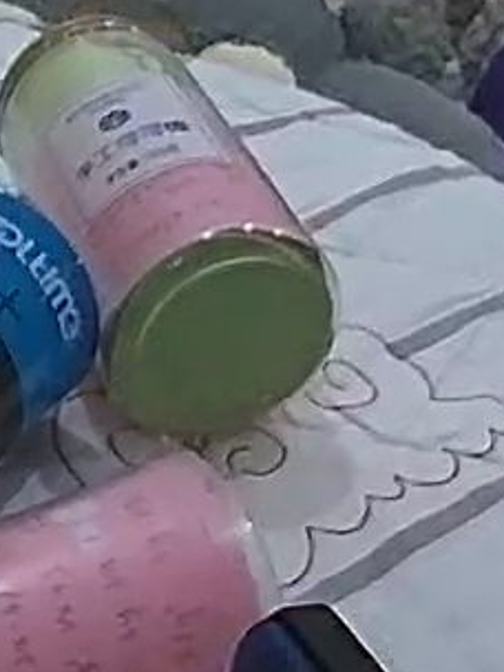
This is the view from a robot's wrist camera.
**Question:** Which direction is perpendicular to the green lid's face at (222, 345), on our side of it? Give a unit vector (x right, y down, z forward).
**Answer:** (0.39, 0.58, -0.71)

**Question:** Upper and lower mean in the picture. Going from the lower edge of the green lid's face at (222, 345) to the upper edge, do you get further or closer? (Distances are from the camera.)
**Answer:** Closer.

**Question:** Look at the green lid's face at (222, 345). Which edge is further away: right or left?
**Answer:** The right edge.

